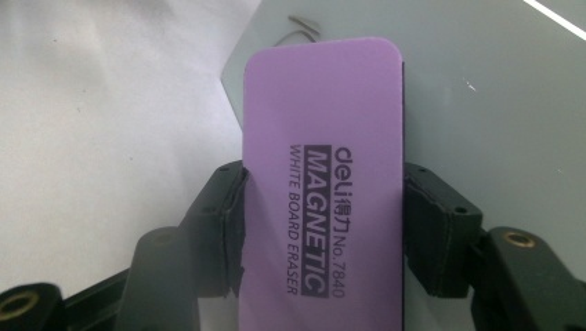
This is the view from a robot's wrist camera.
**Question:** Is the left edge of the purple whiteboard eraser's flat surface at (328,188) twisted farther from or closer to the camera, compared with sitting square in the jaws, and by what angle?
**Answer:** 14 deg farther

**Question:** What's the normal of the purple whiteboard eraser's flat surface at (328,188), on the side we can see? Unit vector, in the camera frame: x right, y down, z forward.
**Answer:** x=-0.23, y=-0.10, z=-0.97

